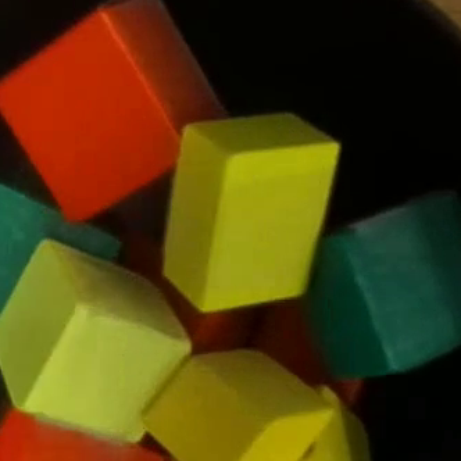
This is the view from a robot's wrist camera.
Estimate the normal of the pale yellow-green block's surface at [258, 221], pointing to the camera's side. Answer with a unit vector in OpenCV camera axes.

x=0.49, y=0.45, z=-0.75

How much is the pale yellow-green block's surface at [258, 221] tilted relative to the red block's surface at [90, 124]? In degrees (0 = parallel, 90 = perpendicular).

41°

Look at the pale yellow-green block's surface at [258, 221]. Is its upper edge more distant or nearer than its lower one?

nearer

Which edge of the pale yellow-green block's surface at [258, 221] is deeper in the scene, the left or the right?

right

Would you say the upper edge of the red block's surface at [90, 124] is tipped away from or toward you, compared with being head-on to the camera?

toward

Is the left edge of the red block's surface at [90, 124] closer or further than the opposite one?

further

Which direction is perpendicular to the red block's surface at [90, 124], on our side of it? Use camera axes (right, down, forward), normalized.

x=-0.18, y=0.38, z=-0.91

